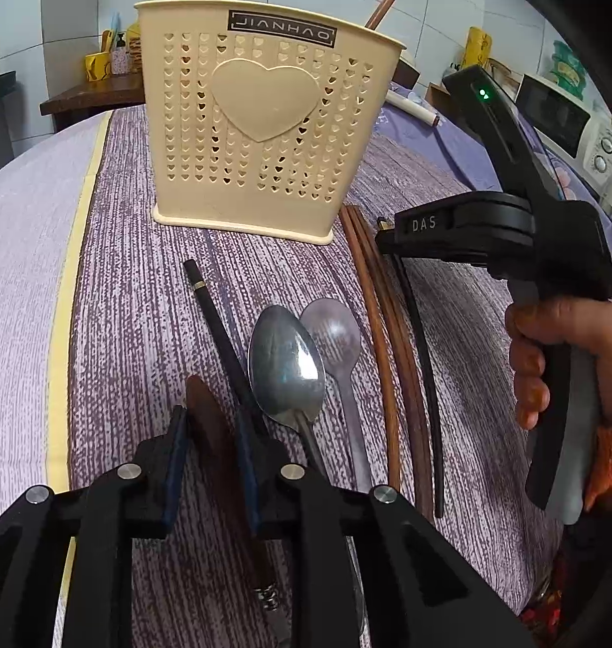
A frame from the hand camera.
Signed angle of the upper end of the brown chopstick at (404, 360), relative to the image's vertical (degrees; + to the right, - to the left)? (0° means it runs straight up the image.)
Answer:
-13
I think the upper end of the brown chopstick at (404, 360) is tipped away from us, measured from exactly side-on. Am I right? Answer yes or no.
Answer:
yes
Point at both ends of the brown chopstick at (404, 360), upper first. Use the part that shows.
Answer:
(349, 204) and (424, 522)
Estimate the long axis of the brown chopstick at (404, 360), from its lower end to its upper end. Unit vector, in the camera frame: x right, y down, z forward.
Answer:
[-0.08, -0.80, 0.59]
